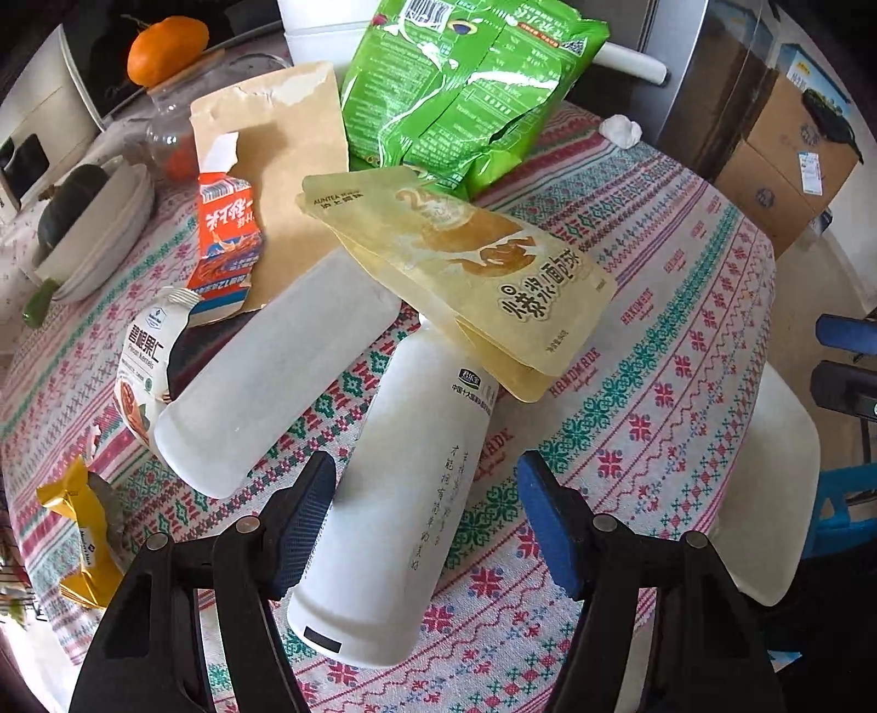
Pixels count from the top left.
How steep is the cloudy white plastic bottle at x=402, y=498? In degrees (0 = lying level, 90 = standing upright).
3 deg
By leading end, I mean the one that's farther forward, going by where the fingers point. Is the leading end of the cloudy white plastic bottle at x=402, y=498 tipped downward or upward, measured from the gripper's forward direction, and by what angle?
50 deg up
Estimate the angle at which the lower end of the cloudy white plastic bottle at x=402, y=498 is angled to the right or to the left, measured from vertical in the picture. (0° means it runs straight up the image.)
20 deg left
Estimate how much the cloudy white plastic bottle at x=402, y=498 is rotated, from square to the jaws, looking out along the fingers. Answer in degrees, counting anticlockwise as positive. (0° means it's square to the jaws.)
-23
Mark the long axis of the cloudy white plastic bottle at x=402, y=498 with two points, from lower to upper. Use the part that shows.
x=342, y=661 and x=460, y=330
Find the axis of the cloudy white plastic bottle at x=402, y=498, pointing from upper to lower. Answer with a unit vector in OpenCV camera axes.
x=-0.30, y=0.85, z=-0.44
